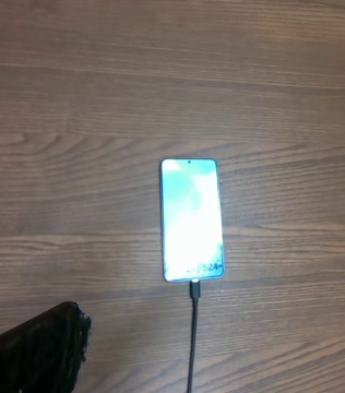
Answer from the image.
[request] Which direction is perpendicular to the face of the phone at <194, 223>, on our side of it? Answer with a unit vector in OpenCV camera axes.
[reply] x=0.06, y=-0.19, z=-0.98
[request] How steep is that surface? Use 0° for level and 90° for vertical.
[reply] 1°
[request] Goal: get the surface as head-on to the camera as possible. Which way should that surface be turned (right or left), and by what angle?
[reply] turn it 7° left
